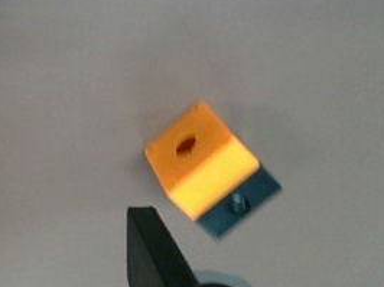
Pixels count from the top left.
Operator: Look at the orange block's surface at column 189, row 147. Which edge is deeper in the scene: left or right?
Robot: Left.
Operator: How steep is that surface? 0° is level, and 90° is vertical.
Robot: 90 degrees.
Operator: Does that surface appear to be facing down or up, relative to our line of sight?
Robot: Up.
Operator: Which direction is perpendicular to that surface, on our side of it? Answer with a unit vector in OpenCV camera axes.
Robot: (-0.58, -0.60, -0.55)
